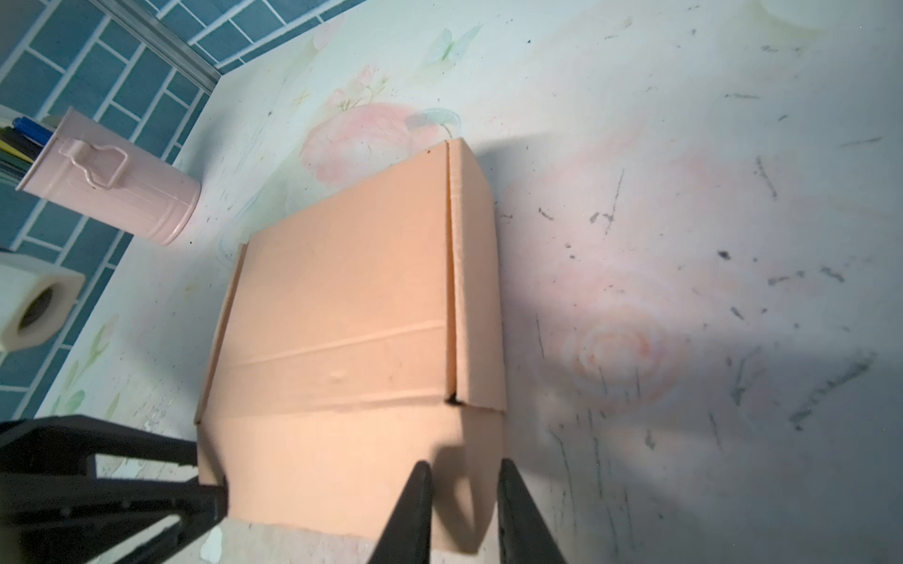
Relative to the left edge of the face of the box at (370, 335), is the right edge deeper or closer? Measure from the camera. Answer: closer
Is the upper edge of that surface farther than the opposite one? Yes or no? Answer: yes
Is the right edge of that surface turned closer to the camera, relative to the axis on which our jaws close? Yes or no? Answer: yes
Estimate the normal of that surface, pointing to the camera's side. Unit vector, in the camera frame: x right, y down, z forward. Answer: (-0.49, -0.37, -0.79)
